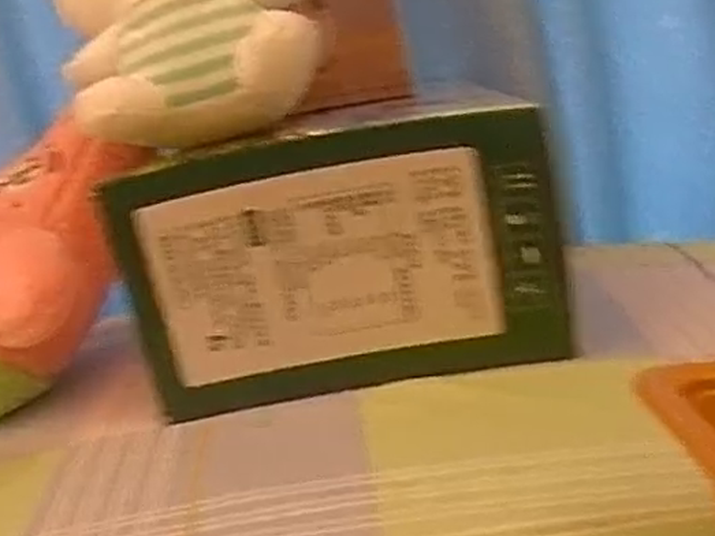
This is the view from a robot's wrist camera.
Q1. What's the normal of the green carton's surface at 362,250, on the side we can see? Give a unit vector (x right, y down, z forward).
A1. (0.02, 0.19, -0.98)

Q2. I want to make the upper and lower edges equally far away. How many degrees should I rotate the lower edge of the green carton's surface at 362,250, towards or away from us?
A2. turn it 10° towards us

